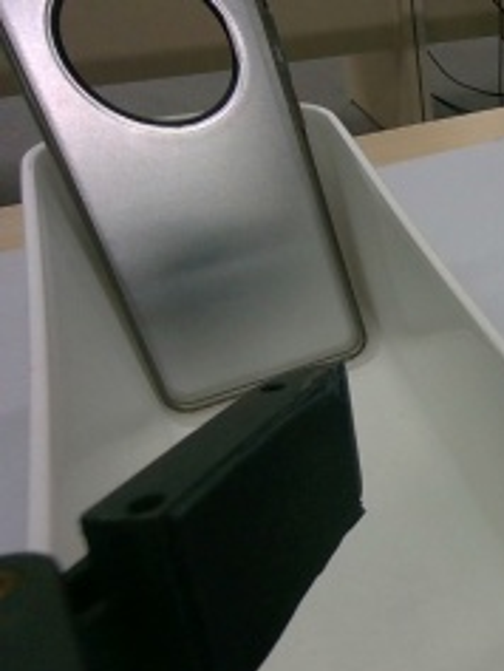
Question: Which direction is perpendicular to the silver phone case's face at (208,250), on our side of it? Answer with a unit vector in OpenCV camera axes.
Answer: [0.05, 0.22, -0.98]

